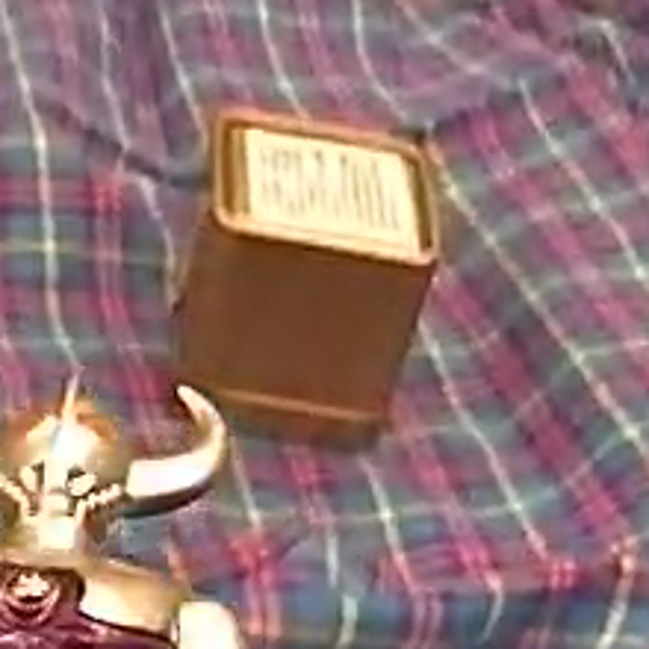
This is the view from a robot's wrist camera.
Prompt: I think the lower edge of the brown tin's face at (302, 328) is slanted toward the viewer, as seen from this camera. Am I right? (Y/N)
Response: N

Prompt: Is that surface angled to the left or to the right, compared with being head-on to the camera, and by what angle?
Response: 3° right

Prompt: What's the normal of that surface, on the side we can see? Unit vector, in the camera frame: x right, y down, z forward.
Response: [0.05, 0.57, -0.82]

